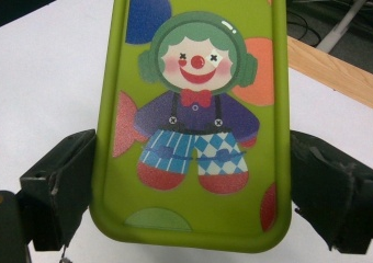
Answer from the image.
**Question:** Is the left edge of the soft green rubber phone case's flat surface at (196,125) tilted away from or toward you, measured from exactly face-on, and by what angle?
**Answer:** Toward me by 5 degrees

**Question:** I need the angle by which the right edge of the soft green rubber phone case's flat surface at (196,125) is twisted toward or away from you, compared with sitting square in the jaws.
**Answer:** Toward me by 4 degrees

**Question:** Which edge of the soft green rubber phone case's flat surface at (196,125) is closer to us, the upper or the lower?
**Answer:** The lower edge

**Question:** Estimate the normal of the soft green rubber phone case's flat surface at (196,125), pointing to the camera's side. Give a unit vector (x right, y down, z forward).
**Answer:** x=0.04, y=-0.15, z=-0.99

